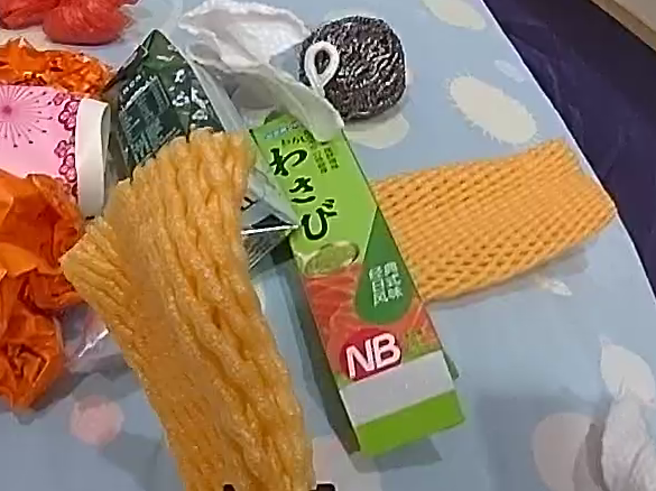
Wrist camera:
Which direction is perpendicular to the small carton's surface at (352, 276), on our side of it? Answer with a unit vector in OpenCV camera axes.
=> [-0.22, -0.59, -0.77]
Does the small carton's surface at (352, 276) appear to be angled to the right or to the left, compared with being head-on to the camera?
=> Left
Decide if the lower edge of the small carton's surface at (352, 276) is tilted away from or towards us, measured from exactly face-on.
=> Towards
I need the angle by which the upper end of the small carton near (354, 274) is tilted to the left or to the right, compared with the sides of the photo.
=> 20 degrees left
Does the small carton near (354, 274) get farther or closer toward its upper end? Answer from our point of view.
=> Farther
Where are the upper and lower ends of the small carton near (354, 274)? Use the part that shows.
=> (292, 108) and (411, 442)
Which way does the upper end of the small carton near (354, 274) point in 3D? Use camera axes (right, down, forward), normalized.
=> [-0.25, -0.74, 0.62]
